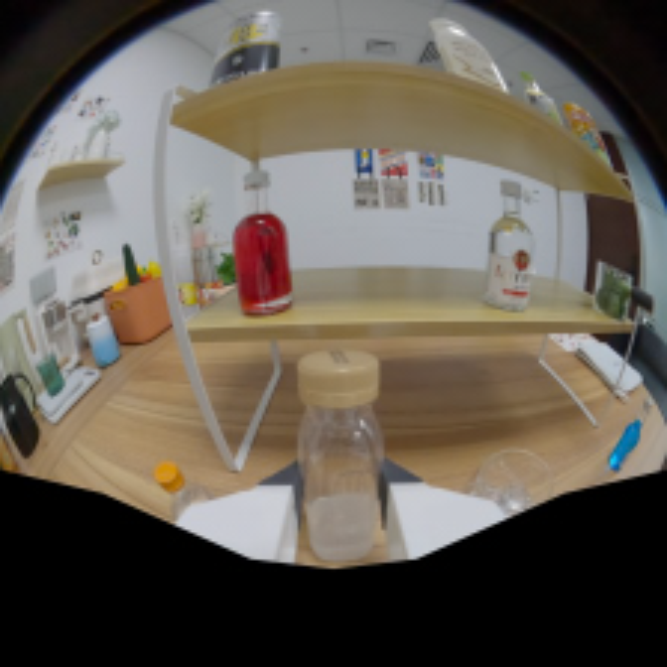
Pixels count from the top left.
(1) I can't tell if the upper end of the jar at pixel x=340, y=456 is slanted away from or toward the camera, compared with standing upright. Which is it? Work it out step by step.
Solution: Ends: upper x=335, y=349; lower x=344, y=559
Axis, lower to upper (right, down, forward): (-0.05, -0.99, -0.10)
Up: (-0.05, -0.91, -0.40)
Result: away
